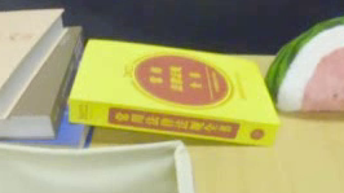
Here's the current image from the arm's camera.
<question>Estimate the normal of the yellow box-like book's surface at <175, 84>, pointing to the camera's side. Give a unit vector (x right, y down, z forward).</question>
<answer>x=0.15, y=-0.81, z=-0.57</answer>
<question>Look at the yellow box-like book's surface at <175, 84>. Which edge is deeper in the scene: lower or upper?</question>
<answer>the upper edge</answer>
